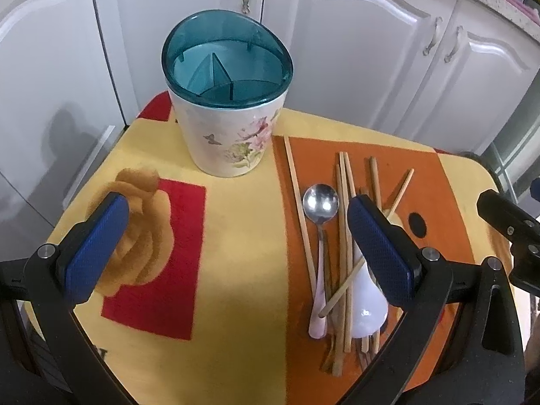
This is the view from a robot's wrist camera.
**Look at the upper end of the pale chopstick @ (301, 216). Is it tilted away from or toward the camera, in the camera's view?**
Away from the camera.

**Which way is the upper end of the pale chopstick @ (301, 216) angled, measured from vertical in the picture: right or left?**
Left.

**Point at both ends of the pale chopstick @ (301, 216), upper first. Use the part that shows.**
(284, 135) and (314, 297)

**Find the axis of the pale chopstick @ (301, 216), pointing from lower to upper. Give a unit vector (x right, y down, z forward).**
x=-0.12, y=-0.89, z=0.43

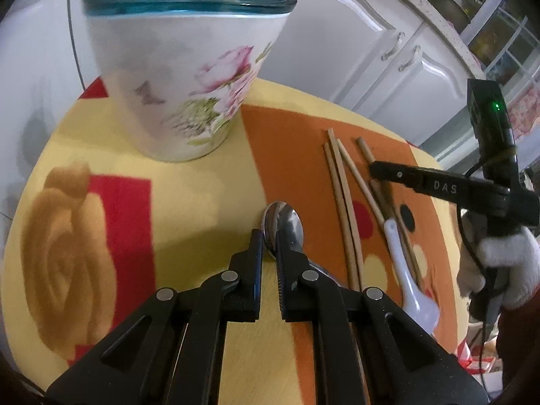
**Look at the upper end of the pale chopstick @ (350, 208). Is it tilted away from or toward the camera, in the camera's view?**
Away from the camera.

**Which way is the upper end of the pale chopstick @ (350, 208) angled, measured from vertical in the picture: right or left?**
Left.

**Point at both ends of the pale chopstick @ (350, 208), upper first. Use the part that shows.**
(328, 129) and (363, 289)

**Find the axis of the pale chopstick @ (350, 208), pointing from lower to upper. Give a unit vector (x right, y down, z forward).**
x=-0.07, y=-0.92, z=0.38

